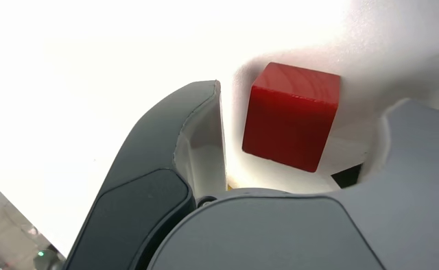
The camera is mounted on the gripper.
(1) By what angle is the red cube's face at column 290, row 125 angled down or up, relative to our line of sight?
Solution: down by 28 degrees
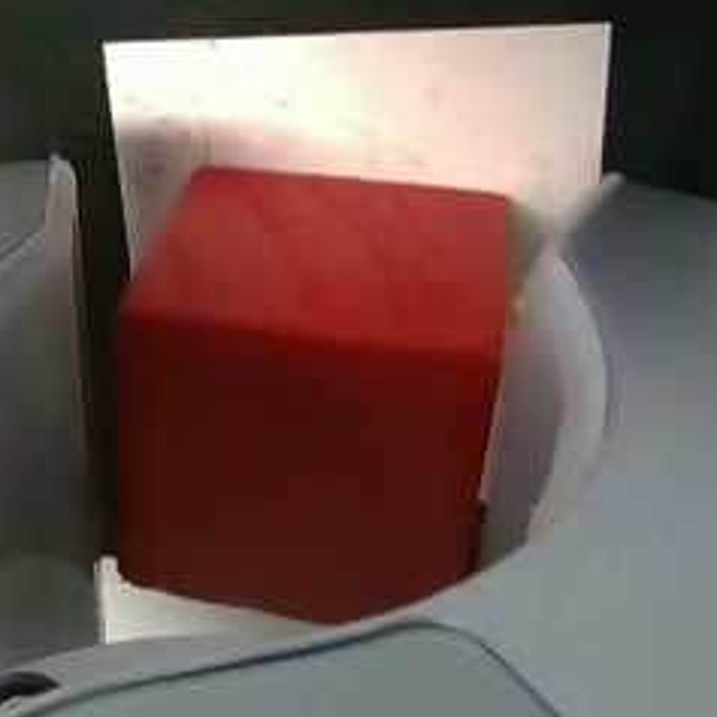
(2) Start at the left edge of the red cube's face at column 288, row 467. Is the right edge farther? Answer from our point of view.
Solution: no
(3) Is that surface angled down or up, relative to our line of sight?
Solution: down
